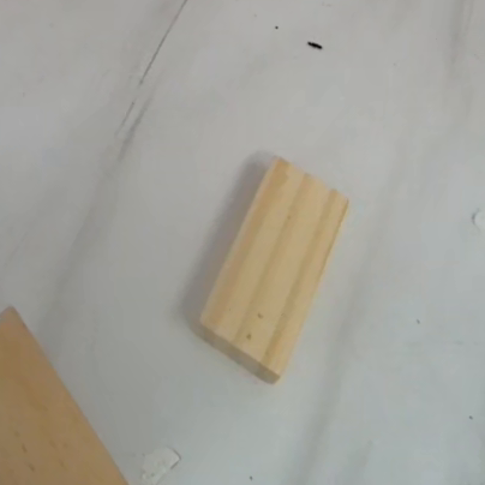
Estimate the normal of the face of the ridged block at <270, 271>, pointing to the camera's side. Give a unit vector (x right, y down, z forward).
(0.18, -0.28, -0.94)
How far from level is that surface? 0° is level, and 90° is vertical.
0°.
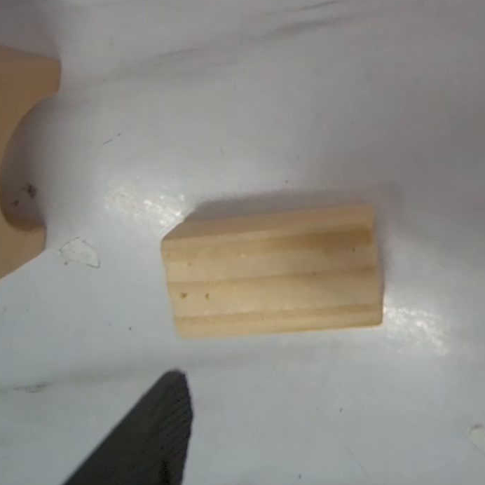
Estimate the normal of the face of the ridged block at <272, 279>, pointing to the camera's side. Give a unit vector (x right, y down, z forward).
(-0.31, 0.38, -0.87)
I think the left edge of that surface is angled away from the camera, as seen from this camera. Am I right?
Yes.
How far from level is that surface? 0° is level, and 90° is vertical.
1°.
